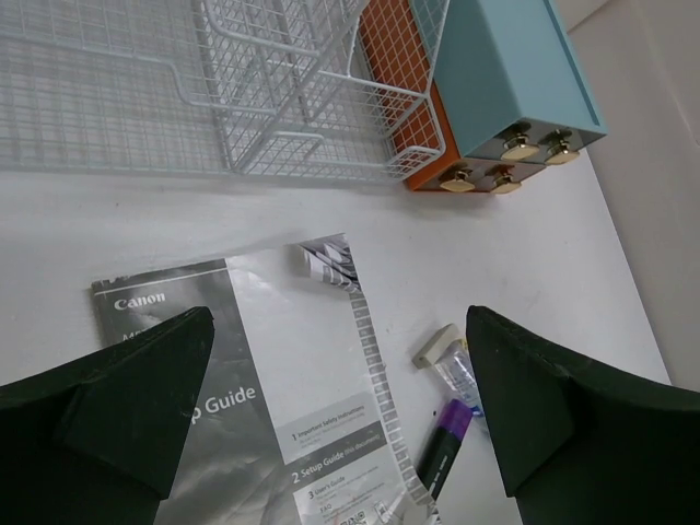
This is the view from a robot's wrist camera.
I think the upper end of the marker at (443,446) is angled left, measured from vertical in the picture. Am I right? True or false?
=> False
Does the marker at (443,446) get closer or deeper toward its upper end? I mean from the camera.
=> Deeper
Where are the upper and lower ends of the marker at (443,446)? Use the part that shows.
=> (462,402) and (423,492)
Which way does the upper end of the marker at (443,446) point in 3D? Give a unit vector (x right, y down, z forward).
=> [0.51, -0.66, 0.55]
